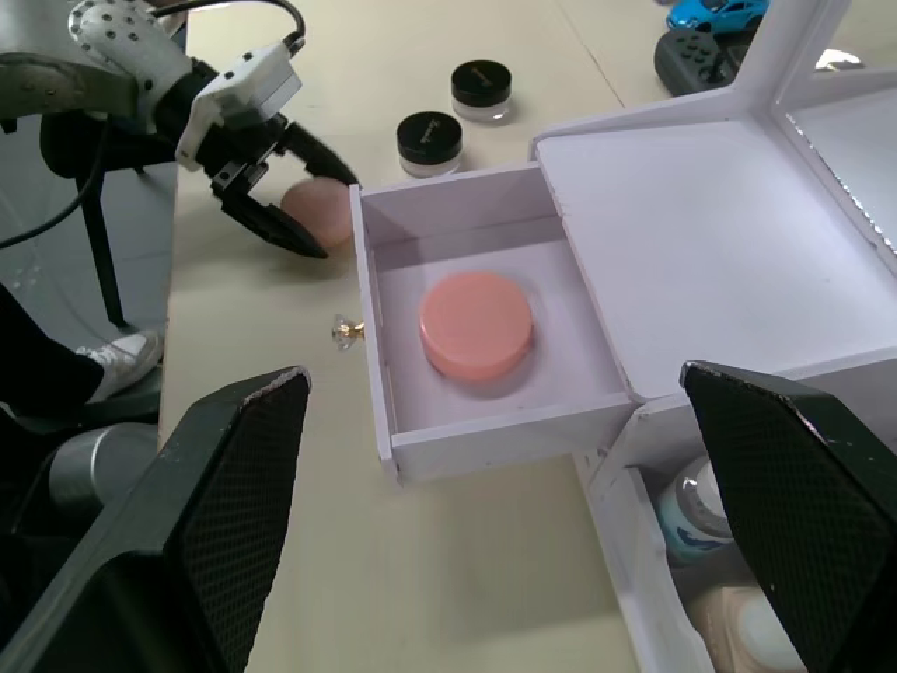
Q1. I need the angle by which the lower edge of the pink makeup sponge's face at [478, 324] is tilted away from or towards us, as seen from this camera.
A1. 29 degrees towards us

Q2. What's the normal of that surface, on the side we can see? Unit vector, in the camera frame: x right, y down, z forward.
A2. [-0.04, -0.47, -0.88]

